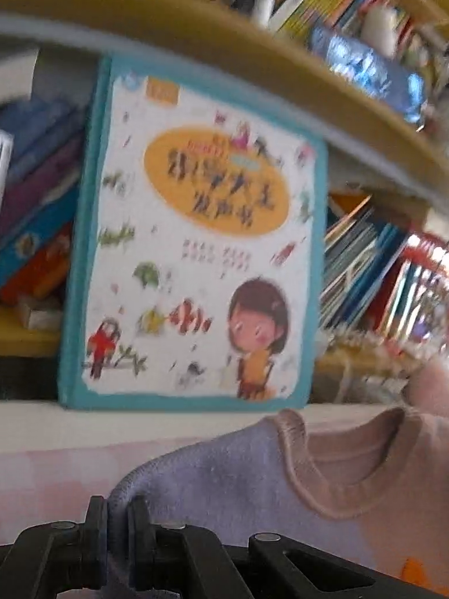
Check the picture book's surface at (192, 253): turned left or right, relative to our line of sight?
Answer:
right
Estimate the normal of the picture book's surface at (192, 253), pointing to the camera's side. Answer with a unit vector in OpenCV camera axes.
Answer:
[0.58, 0.00, -0.82]
